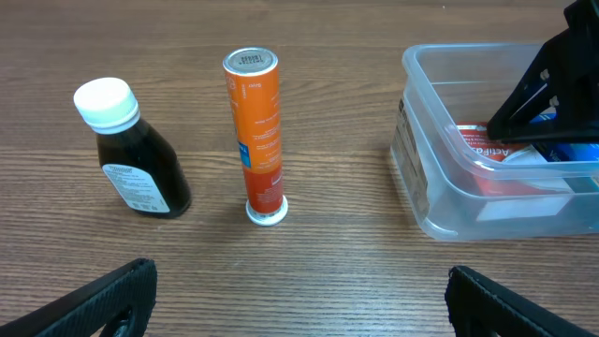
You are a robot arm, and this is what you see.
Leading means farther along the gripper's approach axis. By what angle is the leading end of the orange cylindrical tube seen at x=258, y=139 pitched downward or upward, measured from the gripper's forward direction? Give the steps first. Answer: Ends: lower x=268, y=225; upper x=248, y=47
Axis, upper to lower (right, down, forward): x=-0.02, y=0.66, z=0.75
Fingers: x=0.01, y=-0.44, z=0.90
Result: down by 67°
